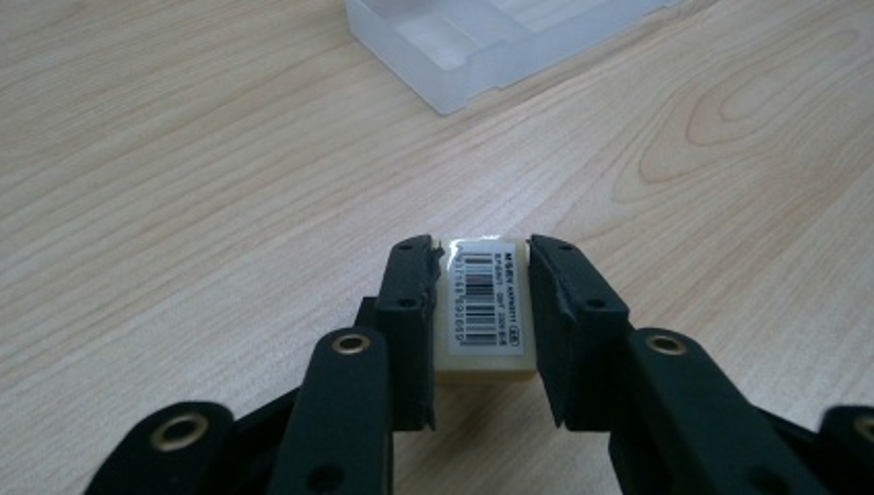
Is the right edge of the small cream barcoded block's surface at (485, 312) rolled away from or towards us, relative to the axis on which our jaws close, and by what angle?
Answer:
1 degree towards
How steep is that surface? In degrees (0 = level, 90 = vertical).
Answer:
3 degrees
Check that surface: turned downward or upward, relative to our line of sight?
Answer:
Up
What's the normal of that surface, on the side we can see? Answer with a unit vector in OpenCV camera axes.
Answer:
x=-0.02, y=-0.55, z=-0.84
